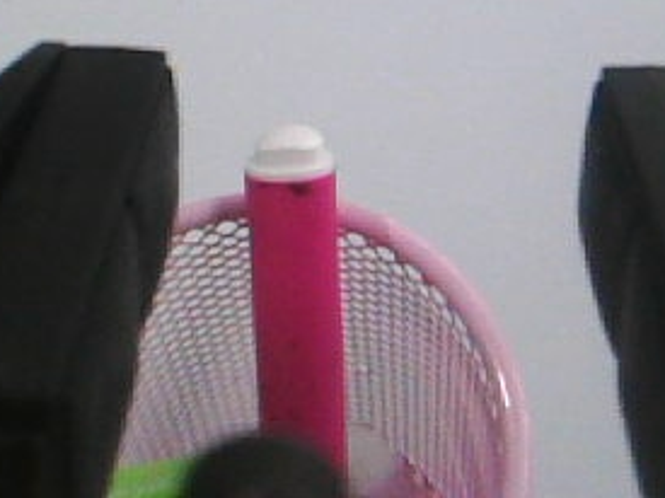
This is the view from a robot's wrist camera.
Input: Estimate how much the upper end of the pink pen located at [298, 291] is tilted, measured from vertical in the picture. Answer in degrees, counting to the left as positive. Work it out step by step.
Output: Ends: upper [291, 126]; lower [305, 474]
Result: 2
